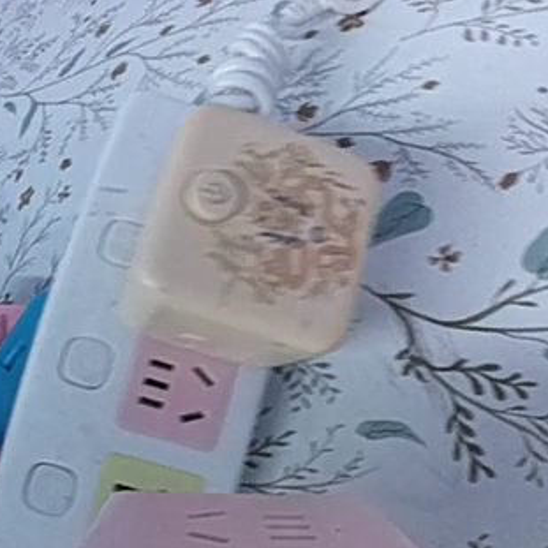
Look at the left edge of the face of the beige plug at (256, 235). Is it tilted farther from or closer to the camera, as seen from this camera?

closer

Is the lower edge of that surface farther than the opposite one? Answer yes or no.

no

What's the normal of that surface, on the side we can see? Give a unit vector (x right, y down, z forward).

[0.28, -0.23, -0.93]

